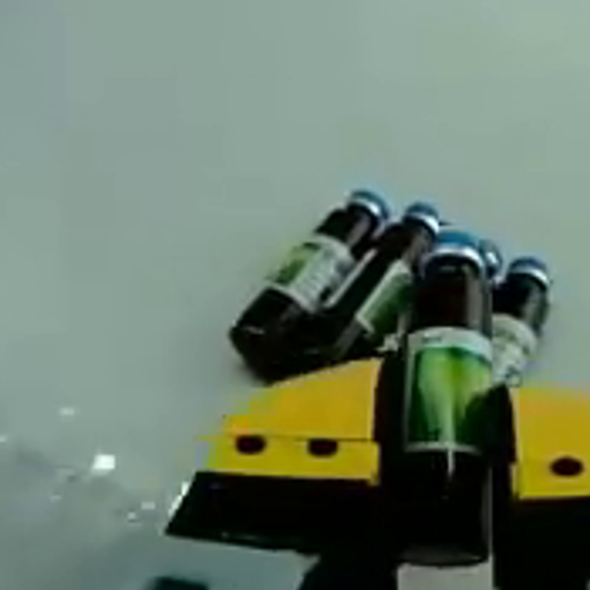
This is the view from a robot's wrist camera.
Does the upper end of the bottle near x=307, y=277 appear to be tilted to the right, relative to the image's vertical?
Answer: yep
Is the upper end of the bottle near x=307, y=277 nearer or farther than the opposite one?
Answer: farther
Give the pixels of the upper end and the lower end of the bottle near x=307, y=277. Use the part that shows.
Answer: x=374, y=193 and x=240, y=361
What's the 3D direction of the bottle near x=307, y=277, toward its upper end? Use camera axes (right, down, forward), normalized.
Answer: (0.56, -0.70, 0.44)
